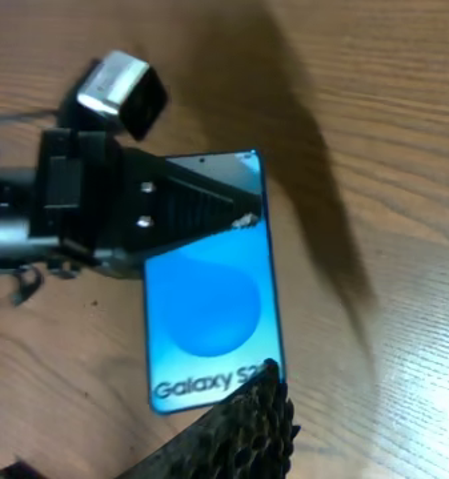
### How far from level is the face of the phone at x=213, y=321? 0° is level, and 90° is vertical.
41°.

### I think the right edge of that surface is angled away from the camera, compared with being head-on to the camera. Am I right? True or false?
False.

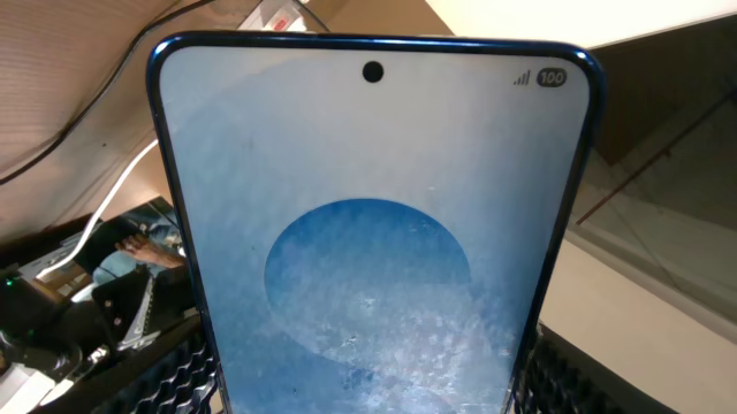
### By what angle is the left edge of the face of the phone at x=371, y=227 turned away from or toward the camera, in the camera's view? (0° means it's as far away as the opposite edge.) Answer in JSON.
{"direction": "away", "degrees": 1}

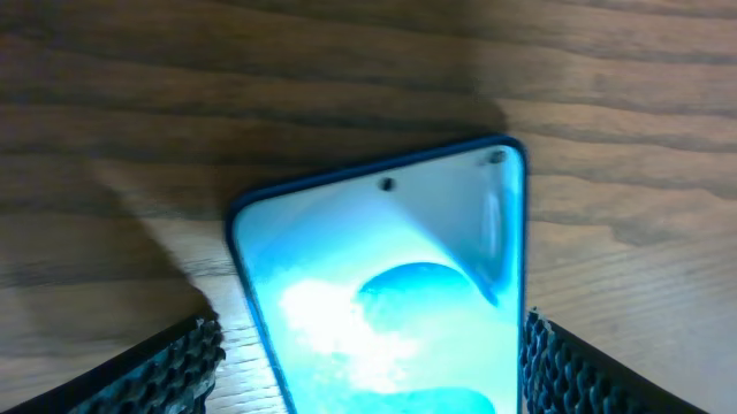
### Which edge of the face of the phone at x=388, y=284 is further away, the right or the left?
Right.

